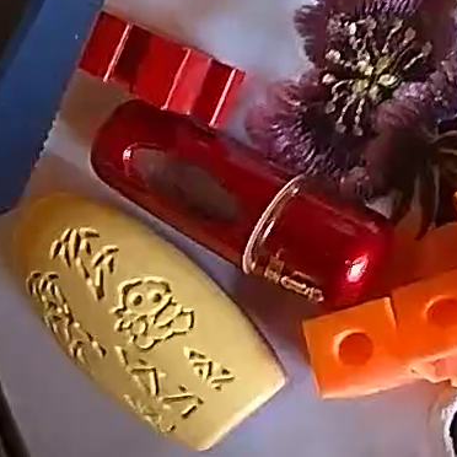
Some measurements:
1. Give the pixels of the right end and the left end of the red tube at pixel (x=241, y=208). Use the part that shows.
(x=384, y=283) and (x=106, y=121)
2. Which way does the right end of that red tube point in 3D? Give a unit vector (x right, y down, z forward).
[0.80, 0.52, -0.30]
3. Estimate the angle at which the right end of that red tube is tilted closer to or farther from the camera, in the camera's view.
18 degrees closer to the camera
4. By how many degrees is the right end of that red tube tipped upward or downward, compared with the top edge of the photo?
30 degrees downward
